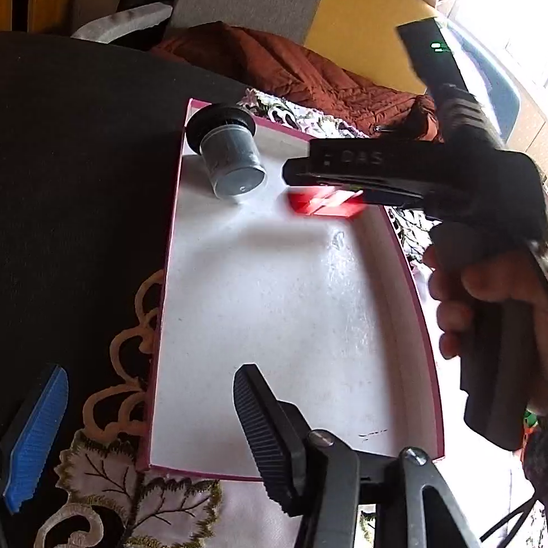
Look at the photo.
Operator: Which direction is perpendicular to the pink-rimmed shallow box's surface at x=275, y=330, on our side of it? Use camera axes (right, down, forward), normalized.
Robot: (0.44, -0.56, -0.71)
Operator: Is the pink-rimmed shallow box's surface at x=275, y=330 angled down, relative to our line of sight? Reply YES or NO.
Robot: NO
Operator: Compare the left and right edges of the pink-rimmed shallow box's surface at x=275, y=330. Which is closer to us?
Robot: left
